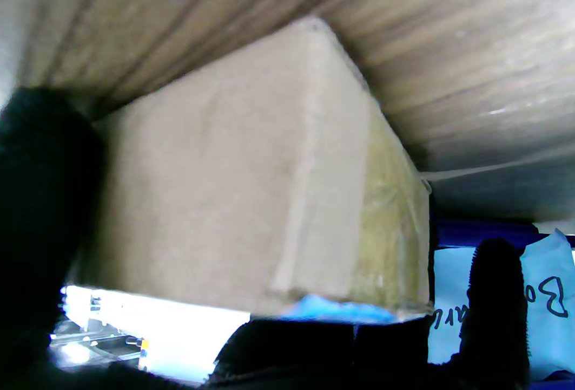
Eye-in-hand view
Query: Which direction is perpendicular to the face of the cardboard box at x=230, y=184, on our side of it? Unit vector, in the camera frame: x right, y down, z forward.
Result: x=-0.59, y=-0.15, z=-0.79
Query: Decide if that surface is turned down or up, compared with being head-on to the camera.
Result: up
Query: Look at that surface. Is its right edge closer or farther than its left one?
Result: closer
